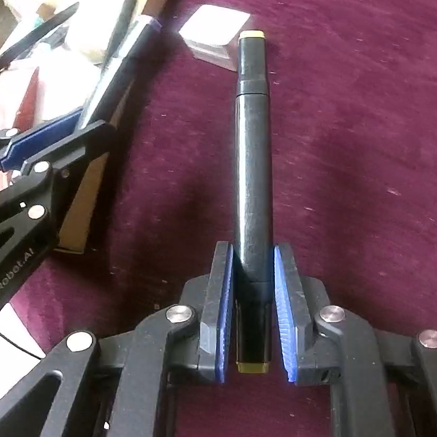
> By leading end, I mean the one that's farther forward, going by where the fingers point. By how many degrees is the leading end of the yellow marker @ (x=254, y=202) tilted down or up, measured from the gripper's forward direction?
Up by 60 degrees.
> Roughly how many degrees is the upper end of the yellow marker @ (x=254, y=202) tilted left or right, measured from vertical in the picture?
0 degrees.
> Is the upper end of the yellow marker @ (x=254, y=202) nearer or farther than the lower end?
Farther.
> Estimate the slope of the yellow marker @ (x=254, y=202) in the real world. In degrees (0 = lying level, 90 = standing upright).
7 degrees.
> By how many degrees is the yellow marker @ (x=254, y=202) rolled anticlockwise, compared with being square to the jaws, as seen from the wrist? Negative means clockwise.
0
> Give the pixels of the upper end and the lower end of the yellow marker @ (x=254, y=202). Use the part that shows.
(x=253, y=30) and (x=254, y=373)
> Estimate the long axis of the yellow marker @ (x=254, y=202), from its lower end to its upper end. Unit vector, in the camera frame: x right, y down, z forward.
x=0.01, y=-1.00, z=0.10
